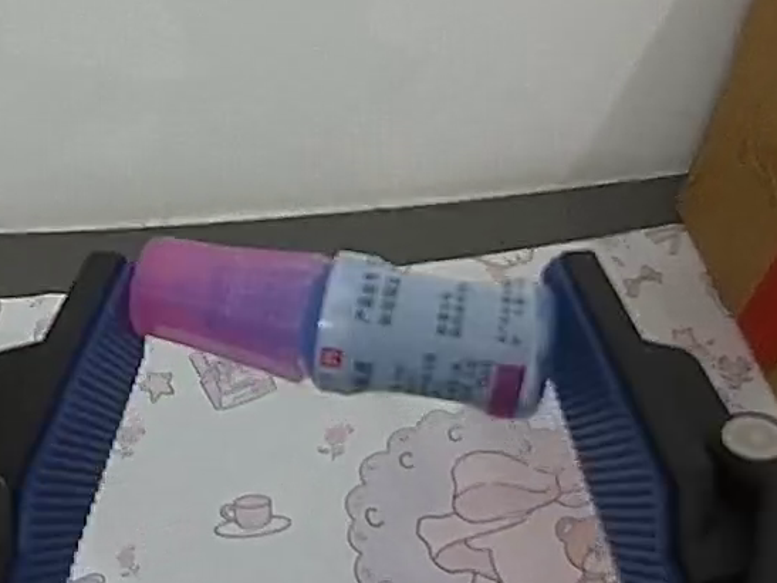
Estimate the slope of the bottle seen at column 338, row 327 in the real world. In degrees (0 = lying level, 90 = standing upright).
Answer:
5°.
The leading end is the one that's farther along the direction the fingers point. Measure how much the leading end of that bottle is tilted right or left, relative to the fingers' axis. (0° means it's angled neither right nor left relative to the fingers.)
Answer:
74° left.
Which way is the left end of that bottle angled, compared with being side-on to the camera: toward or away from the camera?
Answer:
Away.
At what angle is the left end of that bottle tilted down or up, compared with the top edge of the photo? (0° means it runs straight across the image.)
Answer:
11° up.
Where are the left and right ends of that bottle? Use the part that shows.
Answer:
column 131, row 282 and column 547, row 361
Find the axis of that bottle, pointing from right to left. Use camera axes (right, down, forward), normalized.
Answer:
(-0.97, -0.17, 0.15)
